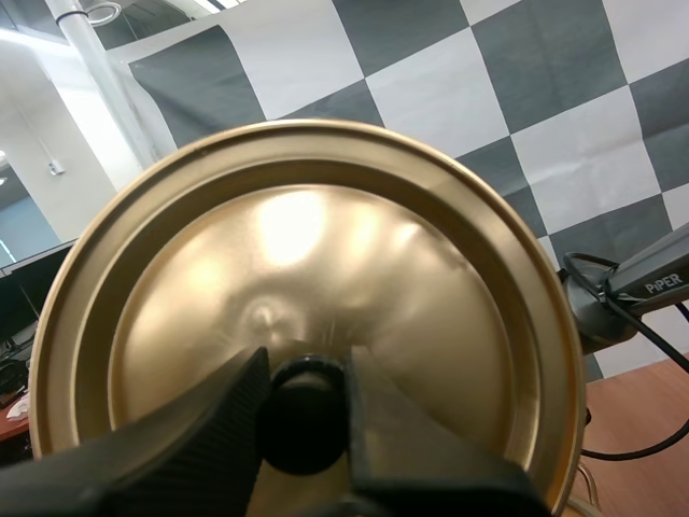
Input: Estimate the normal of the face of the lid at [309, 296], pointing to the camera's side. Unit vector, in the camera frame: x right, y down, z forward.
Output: (0.00, -0.08, -1.00)
